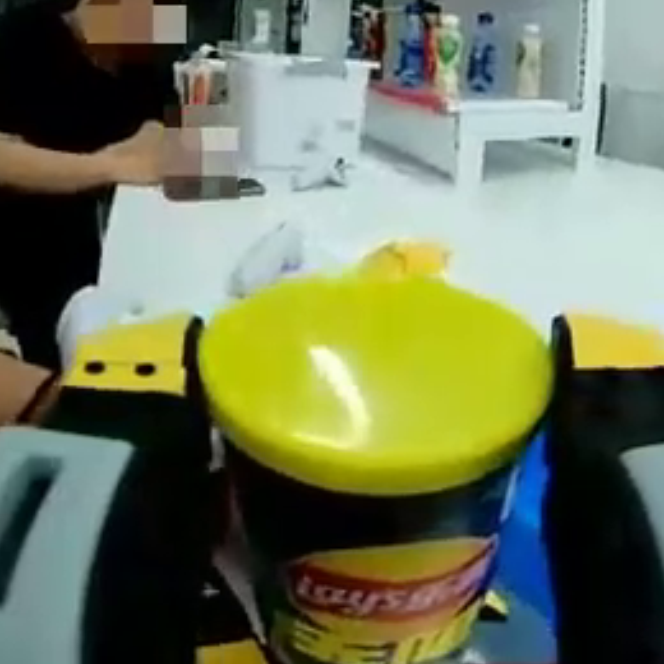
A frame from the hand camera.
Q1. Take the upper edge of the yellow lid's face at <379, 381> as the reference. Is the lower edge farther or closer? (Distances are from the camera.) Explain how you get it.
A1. Normal (right, down, forward): [0.04, -0.77, -0.63]
Result: Closer.

